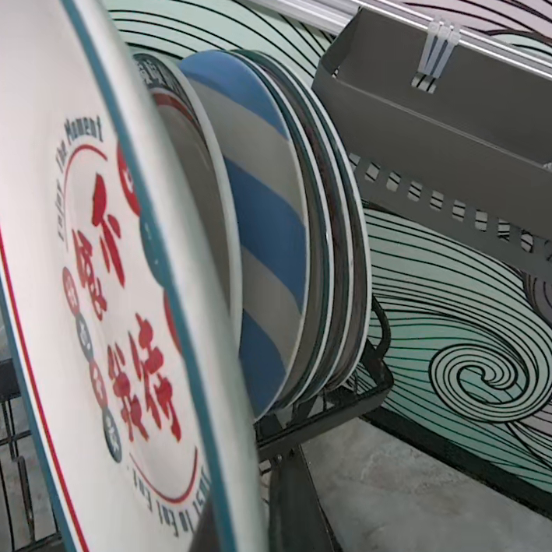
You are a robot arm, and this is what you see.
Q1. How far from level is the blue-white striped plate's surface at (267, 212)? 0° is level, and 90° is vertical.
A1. 75°

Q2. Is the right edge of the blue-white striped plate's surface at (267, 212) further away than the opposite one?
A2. No

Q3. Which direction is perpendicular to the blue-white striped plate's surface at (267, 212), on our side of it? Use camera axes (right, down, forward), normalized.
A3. (-0.70, 0.10, -0.71)

